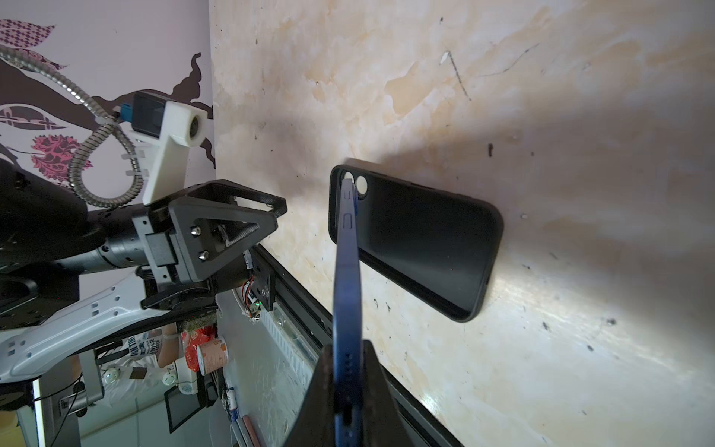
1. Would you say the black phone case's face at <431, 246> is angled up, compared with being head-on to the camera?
No
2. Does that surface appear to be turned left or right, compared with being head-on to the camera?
Left
